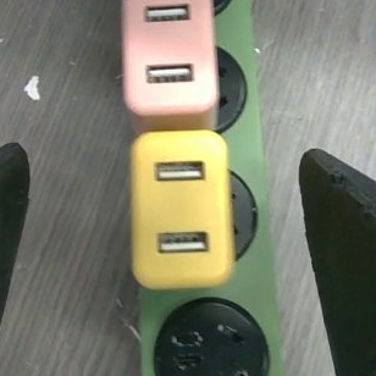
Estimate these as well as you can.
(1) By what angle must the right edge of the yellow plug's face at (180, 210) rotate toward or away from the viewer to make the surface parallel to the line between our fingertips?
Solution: turn it 2 degrees away from the viewer
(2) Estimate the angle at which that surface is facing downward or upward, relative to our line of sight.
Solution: 3 degrees up
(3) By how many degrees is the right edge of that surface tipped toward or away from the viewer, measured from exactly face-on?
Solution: 1 degree toward
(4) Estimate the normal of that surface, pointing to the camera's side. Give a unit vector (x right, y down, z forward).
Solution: [-0.01, -0.10, -0.99]
